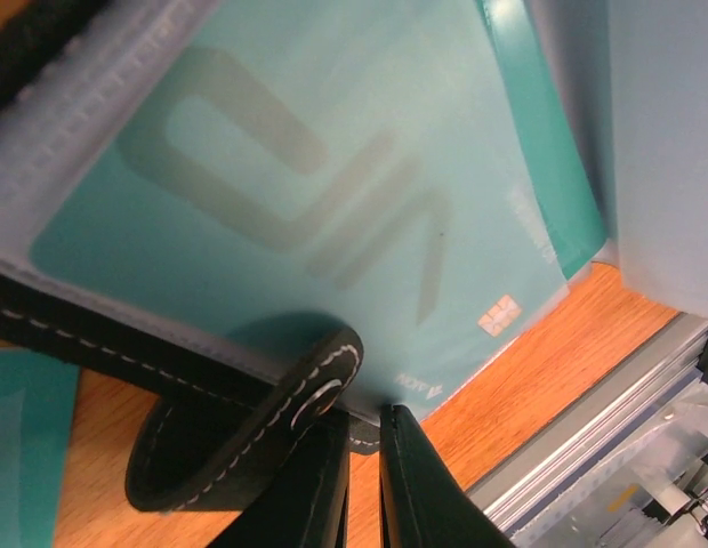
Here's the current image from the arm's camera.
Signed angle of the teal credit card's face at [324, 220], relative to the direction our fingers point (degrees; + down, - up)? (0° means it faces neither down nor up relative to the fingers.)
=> 8
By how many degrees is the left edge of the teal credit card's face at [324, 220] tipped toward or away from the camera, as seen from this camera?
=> 30 degrees toward
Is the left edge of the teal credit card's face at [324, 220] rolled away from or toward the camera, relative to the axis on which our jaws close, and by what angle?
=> 33 degrees toward
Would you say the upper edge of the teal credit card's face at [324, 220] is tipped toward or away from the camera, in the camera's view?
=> Toward
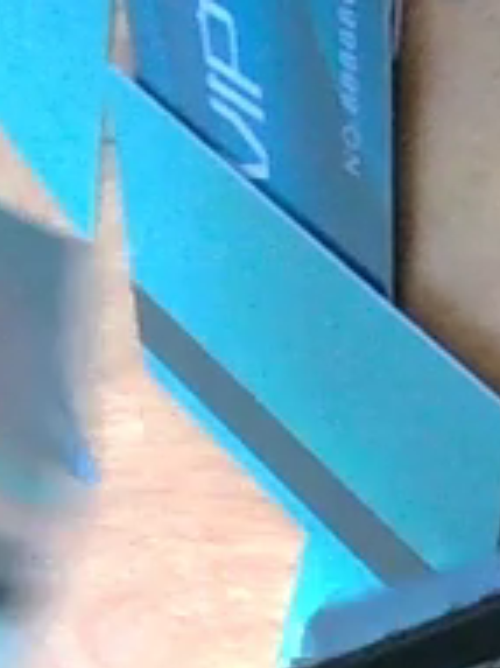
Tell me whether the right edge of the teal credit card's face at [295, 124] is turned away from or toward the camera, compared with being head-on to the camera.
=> Toward
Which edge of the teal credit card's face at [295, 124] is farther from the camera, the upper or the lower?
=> Lower
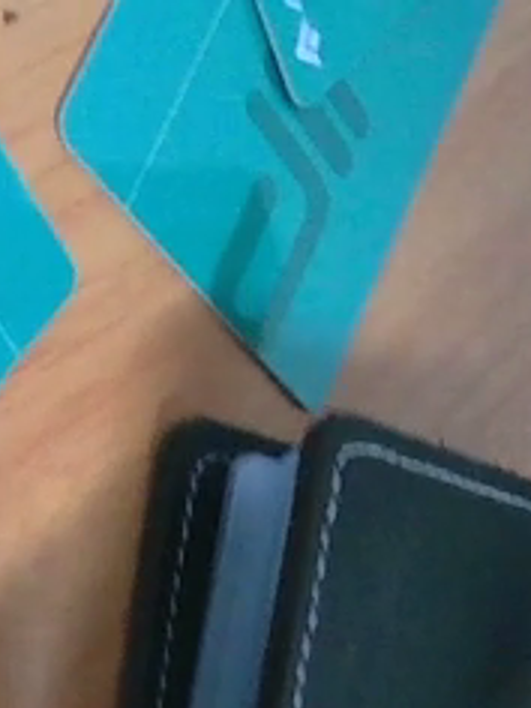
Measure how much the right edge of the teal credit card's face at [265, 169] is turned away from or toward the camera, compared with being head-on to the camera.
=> 50 degrees away
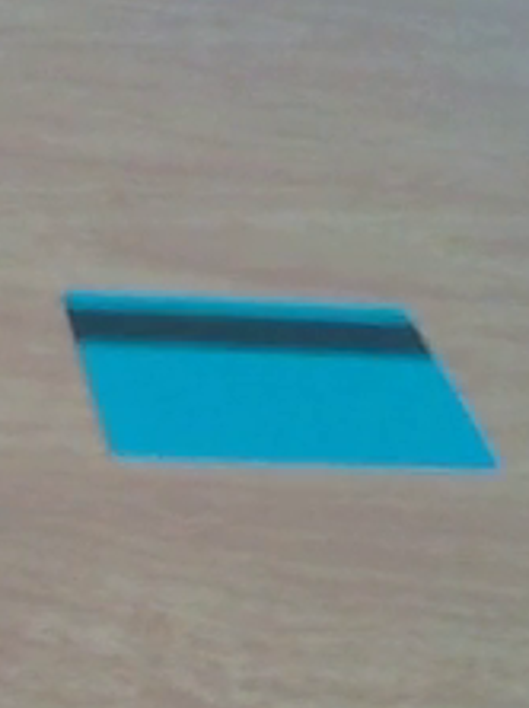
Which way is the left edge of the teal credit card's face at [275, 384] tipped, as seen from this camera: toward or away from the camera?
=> Toward
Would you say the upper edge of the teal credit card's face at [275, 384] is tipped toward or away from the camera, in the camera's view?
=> Away
